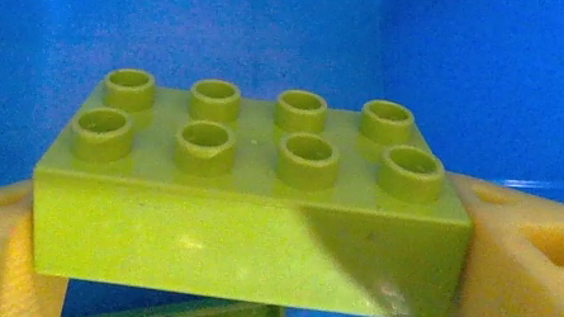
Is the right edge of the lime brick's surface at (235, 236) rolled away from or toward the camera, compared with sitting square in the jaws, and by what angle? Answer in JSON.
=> {"direction": "toward", "degrees": 2}
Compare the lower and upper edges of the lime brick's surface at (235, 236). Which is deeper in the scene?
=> The lower edge.
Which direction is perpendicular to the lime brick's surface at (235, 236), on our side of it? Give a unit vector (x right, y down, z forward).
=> (0.03, 0.50, -0.87)
